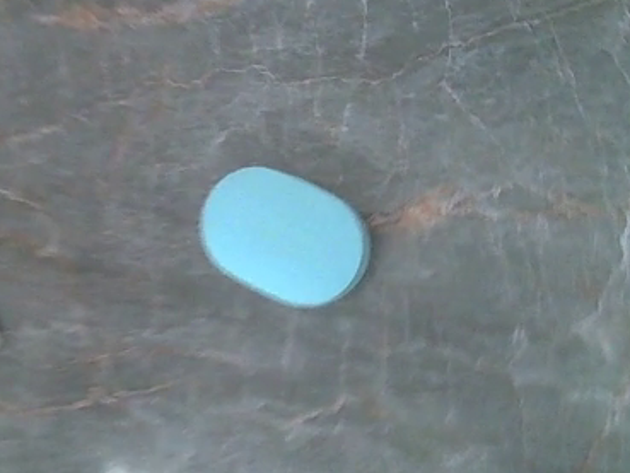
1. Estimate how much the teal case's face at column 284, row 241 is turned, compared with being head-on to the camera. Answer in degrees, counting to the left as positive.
17
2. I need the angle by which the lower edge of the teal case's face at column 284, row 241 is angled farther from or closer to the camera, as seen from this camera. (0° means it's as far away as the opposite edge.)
0°
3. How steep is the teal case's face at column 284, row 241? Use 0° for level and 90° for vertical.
2°
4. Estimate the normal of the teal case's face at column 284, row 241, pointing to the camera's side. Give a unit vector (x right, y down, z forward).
x=-0.26, y=0.00, z=-0.97
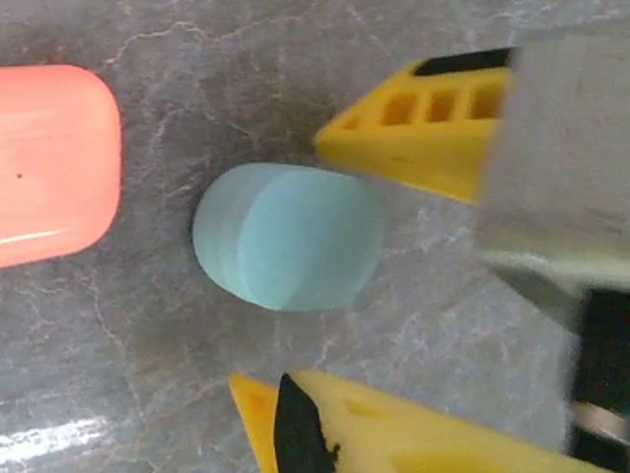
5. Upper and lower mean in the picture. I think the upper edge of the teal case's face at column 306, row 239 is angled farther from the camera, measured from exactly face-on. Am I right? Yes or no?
no
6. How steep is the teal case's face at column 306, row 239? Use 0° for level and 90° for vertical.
4°
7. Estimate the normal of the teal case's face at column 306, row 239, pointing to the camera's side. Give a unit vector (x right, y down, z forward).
x=0.70, y=0.25, z=-0.67
